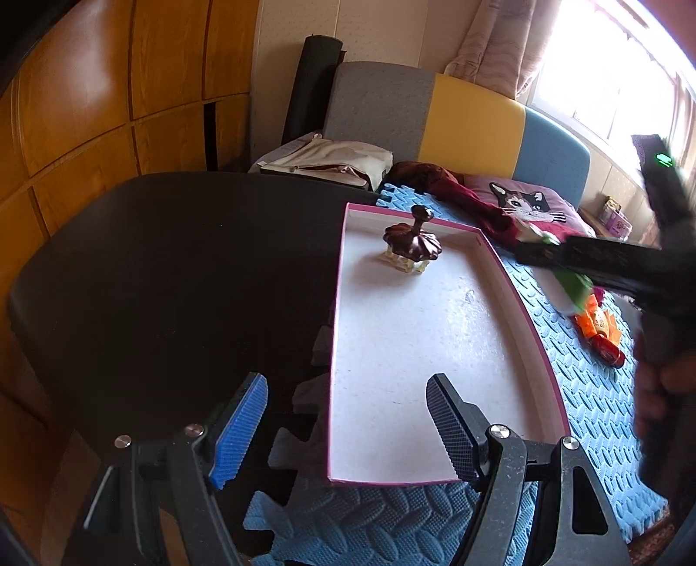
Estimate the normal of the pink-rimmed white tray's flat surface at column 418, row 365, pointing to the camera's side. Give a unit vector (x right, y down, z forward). x=0.13, y=-0.73, z=-0.67
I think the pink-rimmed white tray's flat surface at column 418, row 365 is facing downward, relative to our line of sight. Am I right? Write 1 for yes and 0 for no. 0
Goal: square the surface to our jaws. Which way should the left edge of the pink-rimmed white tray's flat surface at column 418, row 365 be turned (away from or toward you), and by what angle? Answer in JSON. {"turn": "away", "degrees": 7}
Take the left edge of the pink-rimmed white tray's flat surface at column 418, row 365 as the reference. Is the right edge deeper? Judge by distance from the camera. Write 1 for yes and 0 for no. 1
